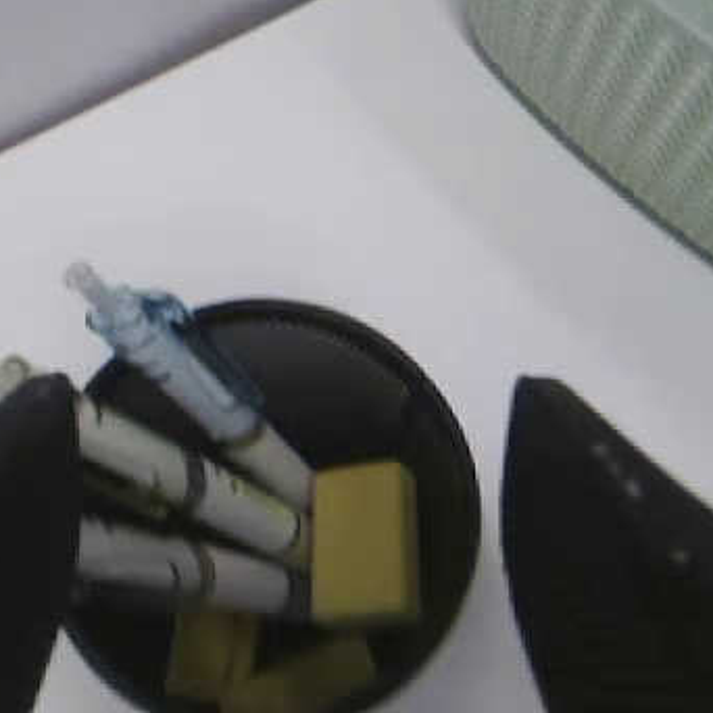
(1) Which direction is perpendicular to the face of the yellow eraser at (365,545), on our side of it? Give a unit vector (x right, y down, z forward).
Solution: (-0.53, -0.38, -0.75)
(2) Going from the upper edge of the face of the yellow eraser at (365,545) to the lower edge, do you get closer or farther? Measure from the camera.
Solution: Closer.
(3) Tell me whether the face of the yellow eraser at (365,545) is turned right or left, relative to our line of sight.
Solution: Left.
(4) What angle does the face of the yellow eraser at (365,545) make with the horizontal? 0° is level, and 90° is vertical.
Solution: 38 degrees.
